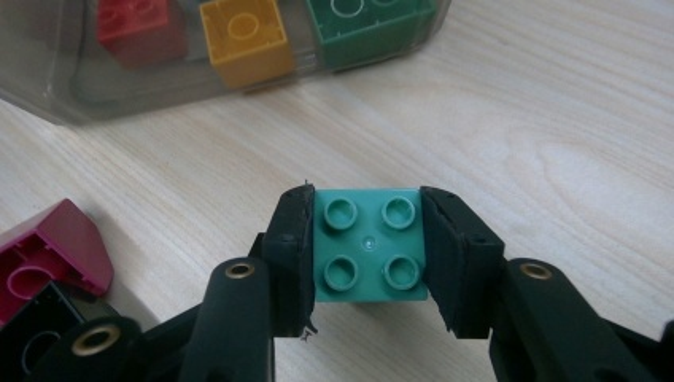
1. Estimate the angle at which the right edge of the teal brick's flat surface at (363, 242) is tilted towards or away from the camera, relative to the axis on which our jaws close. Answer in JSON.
{"direction": "none", "degrees": 0}
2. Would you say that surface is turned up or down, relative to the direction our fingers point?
up
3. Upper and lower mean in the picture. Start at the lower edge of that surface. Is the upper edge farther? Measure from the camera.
yes
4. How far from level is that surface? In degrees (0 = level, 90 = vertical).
5 degrees
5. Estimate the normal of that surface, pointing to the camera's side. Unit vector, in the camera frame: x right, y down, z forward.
x=0.00, y=-0.32, z=-0.95
